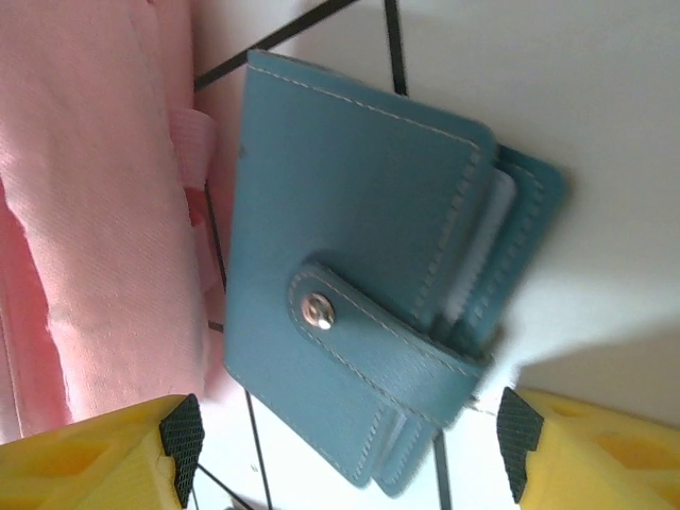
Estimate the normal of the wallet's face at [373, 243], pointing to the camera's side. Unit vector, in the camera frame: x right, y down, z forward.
x=-0.65, y=0.25, z=-0.72

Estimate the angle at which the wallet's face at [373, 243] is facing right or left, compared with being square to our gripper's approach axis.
Left by 40 deg

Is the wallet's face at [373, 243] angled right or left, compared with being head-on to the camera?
Left

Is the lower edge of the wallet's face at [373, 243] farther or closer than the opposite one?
Farther

